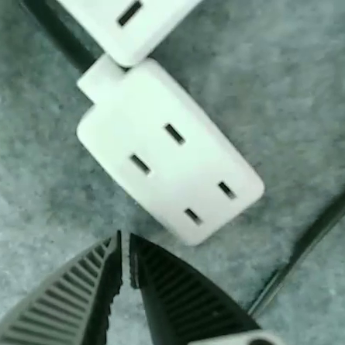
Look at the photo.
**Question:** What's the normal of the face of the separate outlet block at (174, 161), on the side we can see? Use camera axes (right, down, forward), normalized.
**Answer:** x=0.00, y=0.32, z=-0.95

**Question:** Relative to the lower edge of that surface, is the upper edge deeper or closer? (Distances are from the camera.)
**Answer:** closer

